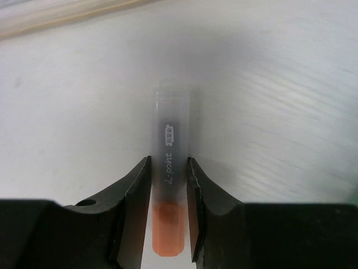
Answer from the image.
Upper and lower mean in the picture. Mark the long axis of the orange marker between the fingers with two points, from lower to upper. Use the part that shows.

[167, 256] and [170, 89]

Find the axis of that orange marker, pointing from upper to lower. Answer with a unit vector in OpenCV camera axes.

x=-0.02, y=0.99, z=0.12

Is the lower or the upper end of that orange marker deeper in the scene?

Lower

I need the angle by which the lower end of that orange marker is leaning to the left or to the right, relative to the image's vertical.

Left by 1°

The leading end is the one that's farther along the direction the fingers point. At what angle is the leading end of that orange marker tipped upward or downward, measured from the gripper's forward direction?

Up by 47°

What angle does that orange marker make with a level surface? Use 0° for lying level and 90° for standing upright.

10°

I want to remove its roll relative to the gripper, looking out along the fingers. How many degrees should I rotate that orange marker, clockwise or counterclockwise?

Turn it CCW by 1°

